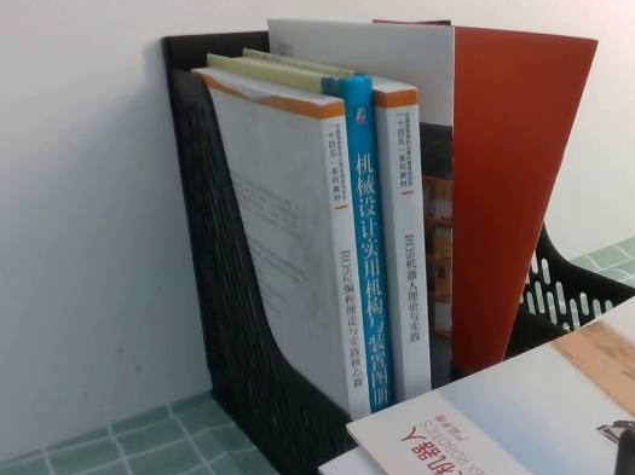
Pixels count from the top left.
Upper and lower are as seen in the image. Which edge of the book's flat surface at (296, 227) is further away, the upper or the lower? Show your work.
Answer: Normal (right, down, forward): (-0.88, 0.24, -0.42)
Result: Lower
